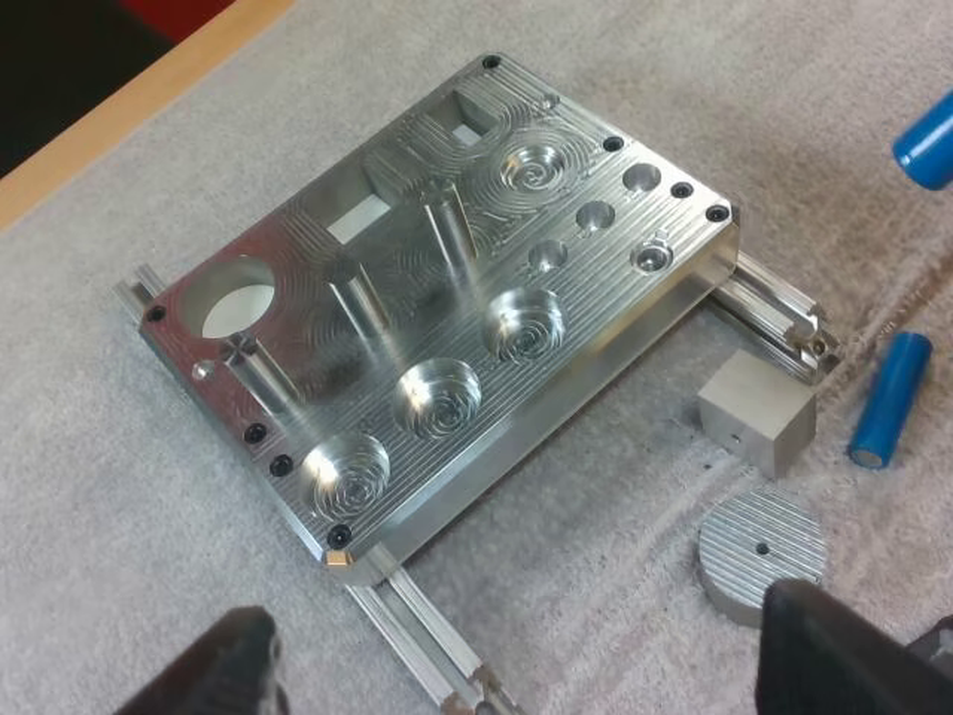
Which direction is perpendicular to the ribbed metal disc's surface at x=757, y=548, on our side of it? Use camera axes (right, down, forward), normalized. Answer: x=-0.22, y=-0.54, z=-0.81
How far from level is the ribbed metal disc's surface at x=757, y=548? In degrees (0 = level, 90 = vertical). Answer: 2°.
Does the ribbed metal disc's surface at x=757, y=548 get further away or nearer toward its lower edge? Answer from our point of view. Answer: Nearer.
